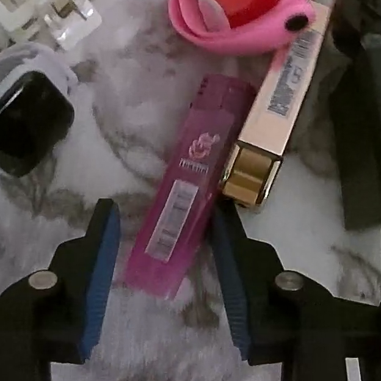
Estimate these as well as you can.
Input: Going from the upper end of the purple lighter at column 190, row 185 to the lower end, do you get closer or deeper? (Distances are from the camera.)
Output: closer
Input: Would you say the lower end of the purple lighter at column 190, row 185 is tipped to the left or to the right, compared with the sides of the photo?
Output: left
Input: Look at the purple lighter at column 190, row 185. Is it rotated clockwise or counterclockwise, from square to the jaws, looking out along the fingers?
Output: CW
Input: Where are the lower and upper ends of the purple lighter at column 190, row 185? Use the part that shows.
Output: column 146, row 292 and column 231, row 76
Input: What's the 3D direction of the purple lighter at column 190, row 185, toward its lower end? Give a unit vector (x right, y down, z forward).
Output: x=-0.36, y=0.92, z=-0.13
